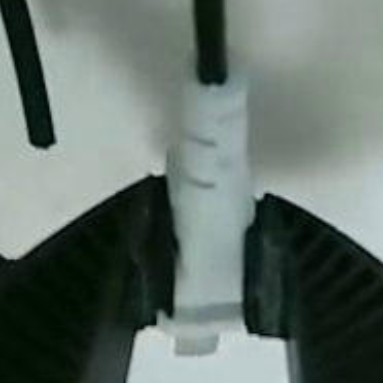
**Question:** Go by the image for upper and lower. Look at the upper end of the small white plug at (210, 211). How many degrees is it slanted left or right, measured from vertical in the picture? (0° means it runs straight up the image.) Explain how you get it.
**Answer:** Ends: upper (213, 73); lower (207, 354)
Result: Right by 1 degree.

